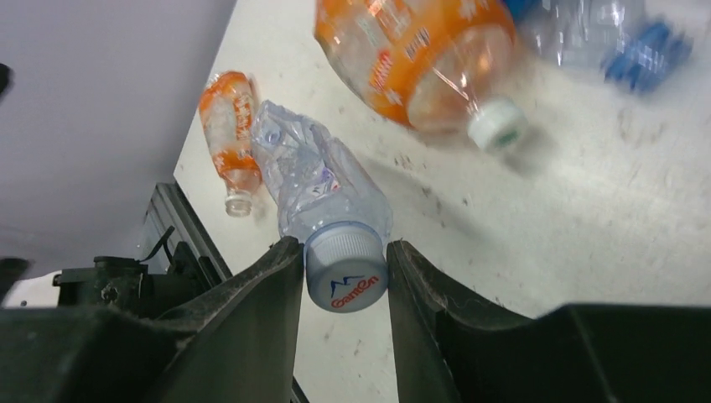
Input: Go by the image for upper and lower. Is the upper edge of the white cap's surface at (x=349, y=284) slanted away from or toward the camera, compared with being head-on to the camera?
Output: Toward.
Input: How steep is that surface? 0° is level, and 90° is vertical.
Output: 63 degrees.
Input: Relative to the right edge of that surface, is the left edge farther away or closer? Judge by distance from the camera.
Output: Closer.
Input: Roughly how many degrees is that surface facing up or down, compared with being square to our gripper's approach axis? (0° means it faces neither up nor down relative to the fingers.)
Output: 21 degrees up.
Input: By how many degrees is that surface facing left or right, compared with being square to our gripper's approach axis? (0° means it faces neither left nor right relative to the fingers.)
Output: 7 degrees right.
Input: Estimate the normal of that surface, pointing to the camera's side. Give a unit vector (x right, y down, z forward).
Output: (0.12, 0.48, -0.87)
